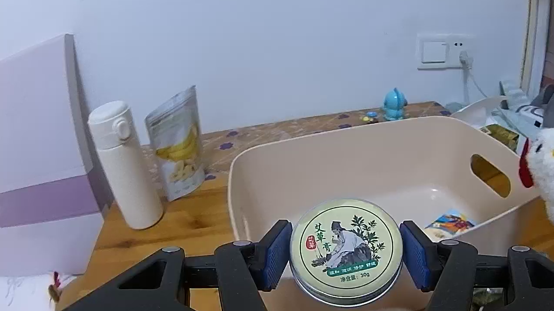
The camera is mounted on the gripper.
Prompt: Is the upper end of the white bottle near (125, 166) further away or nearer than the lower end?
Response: nearer

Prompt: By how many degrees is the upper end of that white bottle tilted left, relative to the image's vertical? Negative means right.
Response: 21

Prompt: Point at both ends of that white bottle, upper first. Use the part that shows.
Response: (104, 104) and (151, 225)

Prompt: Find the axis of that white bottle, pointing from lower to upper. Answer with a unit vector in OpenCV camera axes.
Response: x=-0.13, y=-0.85, z=-0.51

